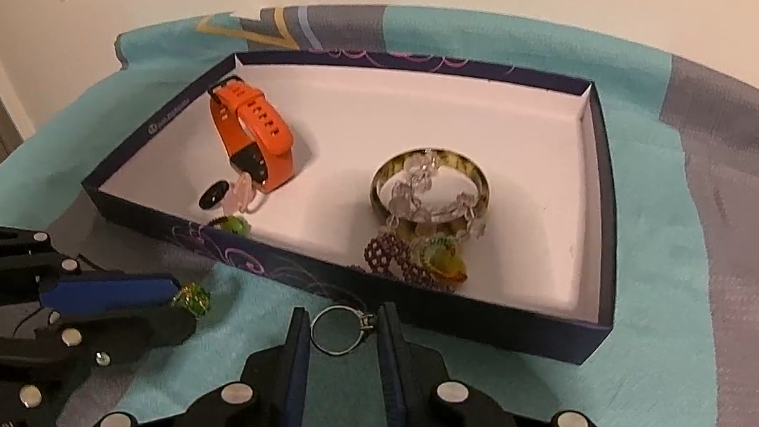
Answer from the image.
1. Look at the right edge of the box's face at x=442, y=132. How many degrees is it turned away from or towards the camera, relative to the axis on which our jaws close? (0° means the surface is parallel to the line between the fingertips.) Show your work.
Normal (right, down, forward): [-0.08, -0.69, -0.72]
Line between the fingertips: [1.00, 0.00, 0.10]
Result: 9° towards.
